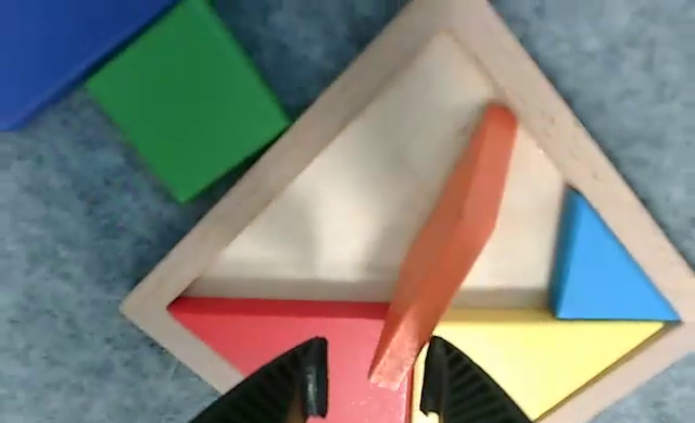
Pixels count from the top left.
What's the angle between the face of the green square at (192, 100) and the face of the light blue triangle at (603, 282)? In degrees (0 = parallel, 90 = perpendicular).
2°
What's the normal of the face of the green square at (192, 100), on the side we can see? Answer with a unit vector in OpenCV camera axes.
(-0.03, 0.26, -0.96)
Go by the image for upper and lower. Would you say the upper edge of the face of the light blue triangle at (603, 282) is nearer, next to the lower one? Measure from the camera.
yep
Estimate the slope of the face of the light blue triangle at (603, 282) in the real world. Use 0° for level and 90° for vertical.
4°
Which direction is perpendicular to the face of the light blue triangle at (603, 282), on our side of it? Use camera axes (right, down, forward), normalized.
(-0.01, 0.22, -0.97)
